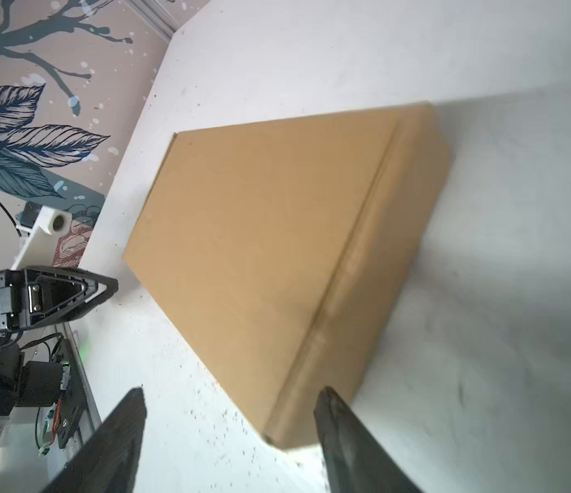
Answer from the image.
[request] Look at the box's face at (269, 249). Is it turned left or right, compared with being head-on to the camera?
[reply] left
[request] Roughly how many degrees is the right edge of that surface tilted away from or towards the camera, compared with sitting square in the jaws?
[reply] towards by 43 degrees
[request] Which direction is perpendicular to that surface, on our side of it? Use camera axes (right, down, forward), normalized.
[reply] (-0.55, -0.31, -0.78)
